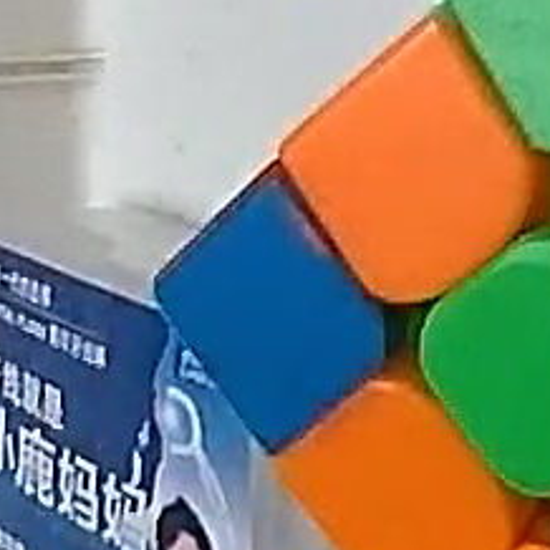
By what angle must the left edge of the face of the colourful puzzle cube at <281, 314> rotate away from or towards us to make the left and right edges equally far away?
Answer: Turn it 40 degrees towards us.
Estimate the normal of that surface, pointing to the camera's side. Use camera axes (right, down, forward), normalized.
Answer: (-0.63, 0.22, -0.75)
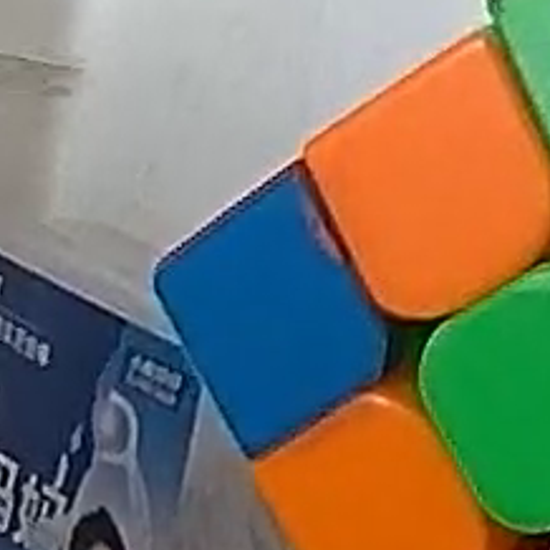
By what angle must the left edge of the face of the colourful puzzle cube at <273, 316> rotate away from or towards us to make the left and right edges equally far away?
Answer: Turn it 29 degrees towards us.
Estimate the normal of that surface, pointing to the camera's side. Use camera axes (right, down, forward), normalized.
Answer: (-0.48, 0.16, -0.86)
